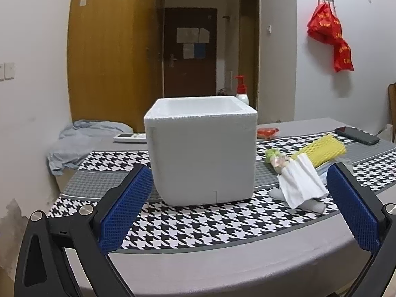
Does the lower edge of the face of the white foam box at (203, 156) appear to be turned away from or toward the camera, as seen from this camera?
Away.
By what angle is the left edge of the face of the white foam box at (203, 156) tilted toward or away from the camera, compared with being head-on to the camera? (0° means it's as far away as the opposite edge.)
Toward by 6°.
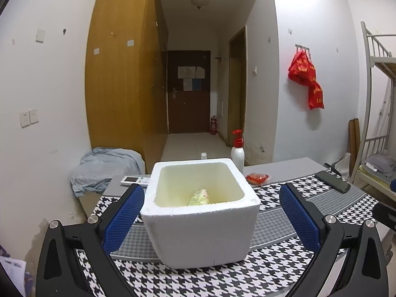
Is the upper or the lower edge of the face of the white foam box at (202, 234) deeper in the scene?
Lower.
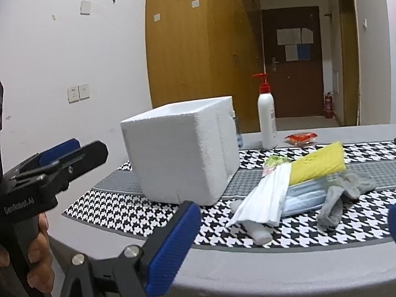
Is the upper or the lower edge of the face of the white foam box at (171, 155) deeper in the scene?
Lower.
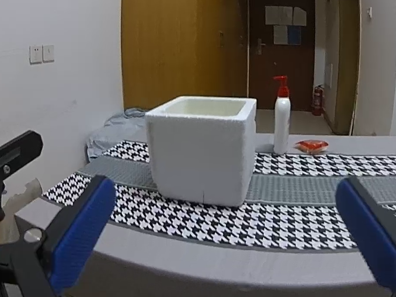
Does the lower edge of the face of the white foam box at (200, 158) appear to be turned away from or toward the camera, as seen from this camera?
Away.
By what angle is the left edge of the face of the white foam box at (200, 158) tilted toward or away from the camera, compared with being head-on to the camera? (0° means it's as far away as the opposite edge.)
Away by 19°.
